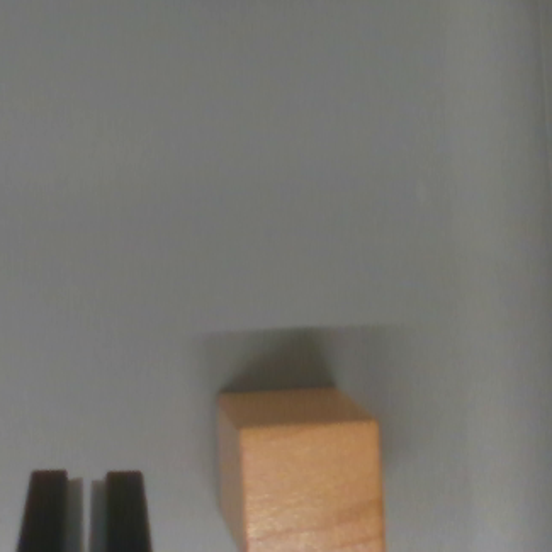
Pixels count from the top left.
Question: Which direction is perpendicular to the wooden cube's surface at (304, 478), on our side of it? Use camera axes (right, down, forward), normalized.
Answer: (0.24, 0.14, -0.96)

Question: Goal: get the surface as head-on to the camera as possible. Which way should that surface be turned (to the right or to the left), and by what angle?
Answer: turn it 15 deg left

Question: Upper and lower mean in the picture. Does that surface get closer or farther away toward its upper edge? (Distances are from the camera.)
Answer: closer

